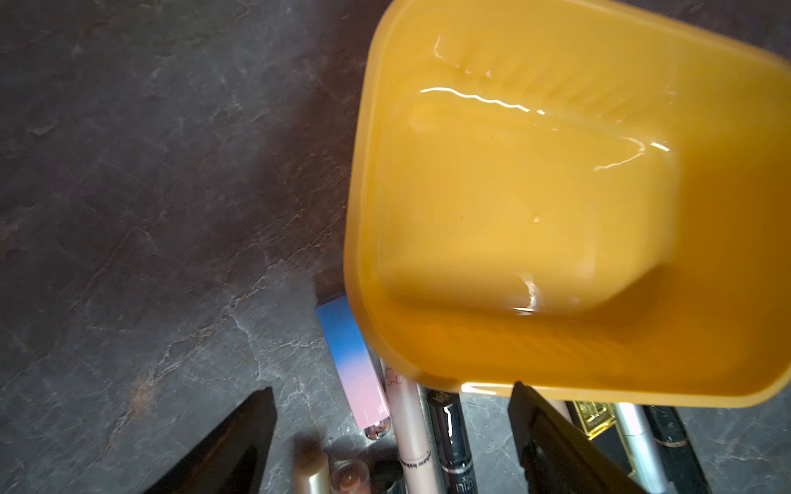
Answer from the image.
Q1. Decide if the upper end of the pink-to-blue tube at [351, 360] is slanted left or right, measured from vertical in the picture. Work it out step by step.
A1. Ends: upper [330, 300]; lower [376, 427]
Result: Left

